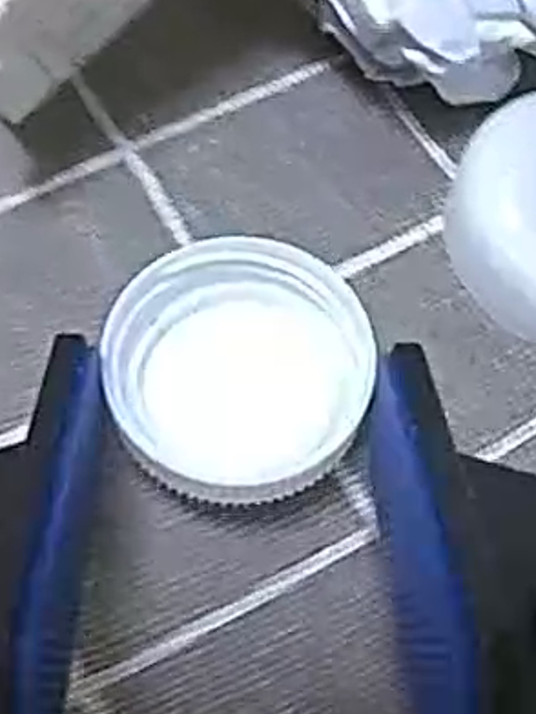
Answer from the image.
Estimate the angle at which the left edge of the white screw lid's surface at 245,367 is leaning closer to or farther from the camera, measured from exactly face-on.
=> 2° closer to the camera.
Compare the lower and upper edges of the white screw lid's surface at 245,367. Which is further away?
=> The upper edge.
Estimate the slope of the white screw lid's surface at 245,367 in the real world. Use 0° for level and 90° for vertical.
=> 16°.
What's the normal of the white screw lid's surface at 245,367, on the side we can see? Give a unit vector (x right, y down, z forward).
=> x=0.06, y=-0.17, z=-0.98
